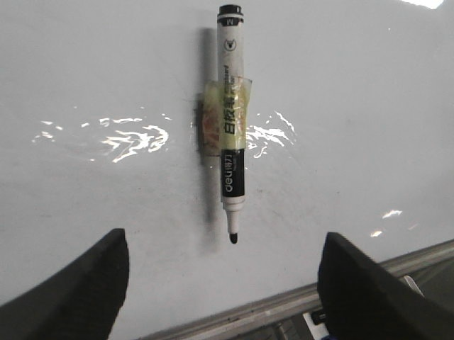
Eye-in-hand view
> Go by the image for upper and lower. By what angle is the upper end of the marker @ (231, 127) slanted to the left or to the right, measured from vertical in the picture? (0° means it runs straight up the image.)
left by 1 degree
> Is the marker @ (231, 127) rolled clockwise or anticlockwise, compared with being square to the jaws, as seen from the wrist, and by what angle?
anticlockwise by 3 degrees
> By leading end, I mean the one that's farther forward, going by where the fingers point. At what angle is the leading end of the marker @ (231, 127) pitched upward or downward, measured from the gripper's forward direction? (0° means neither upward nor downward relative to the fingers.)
up by 74 degrees
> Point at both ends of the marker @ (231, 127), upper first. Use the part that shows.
(230, 4) and (233, 243)
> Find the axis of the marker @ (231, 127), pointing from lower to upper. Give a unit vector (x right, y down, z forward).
x=-0.01, y=-0.99, z=-0.12
